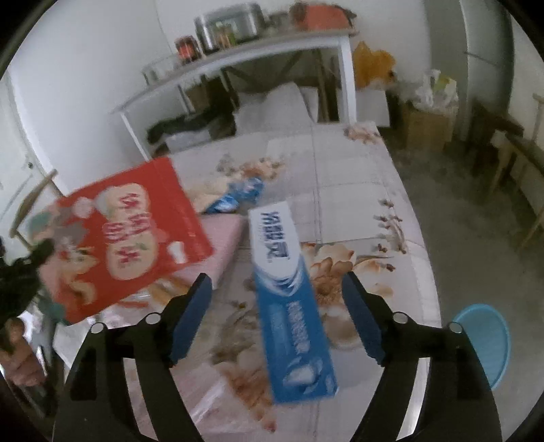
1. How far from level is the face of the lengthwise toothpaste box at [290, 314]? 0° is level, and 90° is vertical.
0°
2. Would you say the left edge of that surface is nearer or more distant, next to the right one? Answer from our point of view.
more distant
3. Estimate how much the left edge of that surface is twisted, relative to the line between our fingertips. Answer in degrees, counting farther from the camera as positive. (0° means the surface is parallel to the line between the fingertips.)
13
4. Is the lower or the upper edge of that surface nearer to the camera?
lower
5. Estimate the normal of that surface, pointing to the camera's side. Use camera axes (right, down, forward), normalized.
(-0.25, -0.68, -0.69)
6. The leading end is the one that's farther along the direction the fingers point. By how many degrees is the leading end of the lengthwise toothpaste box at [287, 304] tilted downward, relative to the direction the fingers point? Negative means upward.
-30
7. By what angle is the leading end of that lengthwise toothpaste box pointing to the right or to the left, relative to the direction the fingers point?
10° left
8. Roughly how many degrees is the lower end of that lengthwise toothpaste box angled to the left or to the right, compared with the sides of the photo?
11° right
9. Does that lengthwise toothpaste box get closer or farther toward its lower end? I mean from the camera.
closer
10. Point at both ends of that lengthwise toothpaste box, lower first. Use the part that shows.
[306, 401] and [268, 204]
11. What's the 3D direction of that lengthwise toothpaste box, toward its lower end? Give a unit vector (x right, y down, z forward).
(0.13, 0.69, -0.72)
